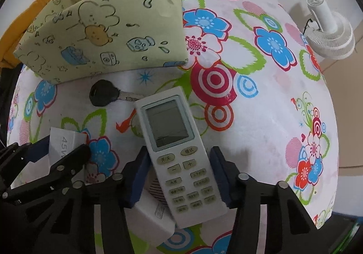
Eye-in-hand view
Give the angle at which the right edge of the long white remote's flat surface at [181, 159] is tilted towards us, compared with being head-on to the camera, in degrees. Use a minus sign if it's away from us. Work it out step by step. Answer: Normal (right, down, forward): (-0.01, -0.15, -0.99)
Result: 1
